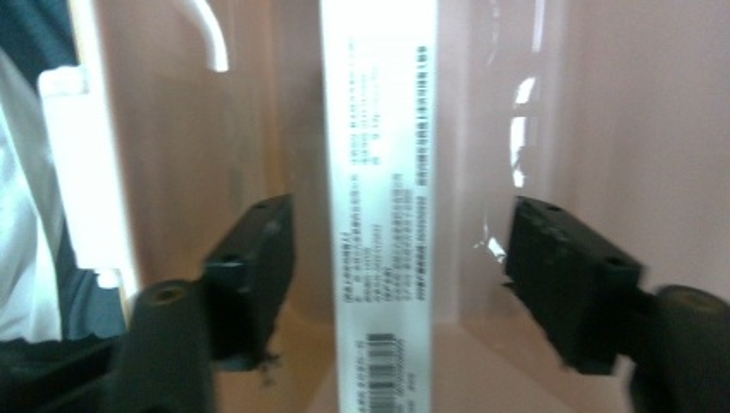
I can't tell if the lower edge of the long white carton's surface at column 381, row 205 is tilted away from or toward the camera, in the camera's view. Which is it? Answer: away
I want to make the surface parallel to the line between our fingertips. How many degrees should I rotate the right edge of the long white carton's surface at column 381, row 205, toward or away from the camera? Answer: turn it 1° toward the camera
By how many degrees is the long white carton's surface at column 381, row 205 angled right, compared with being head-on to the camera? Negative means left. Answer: 4
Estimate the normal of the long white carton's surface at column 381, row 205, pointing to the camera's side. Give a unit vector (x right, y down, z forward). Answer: [0.03, 0.22, -0.98]
